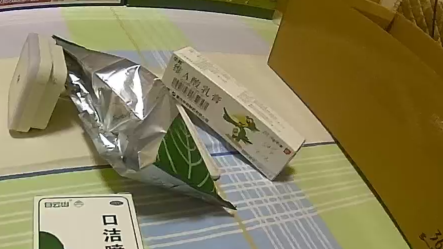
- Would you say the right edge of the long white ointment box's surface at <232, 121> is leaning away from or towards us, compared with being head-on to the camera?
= towards
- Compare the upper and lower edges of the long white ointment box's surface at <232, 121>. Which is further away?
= lower
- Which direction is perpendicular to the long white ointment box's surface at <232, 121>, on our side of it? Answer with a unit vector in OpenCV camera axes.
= [-0.49, 0.36, -0.79]
